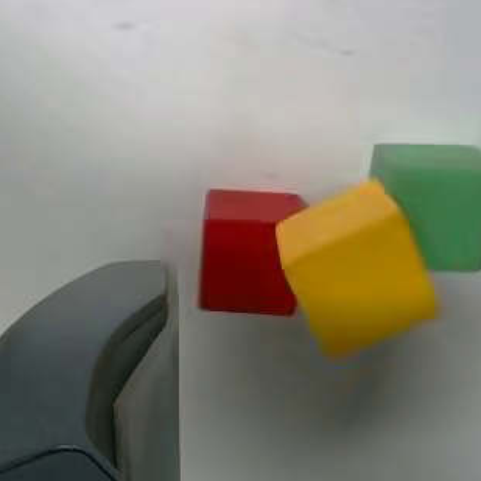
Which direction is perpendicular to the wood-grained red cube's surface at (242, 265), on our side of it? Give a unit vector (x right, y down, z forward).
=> (-0.03, 0.31, -0.95)
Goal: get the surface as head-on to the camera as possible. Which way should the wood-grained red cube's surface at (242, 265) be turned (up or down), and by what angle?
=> turn it up by 20°
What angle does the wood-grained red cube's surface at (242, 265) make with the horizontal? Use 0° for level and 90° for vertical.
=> 3°
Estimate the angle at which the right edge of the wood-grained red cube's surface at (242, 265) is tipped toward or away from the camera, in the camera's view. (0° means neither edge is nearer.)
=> toward by 2°
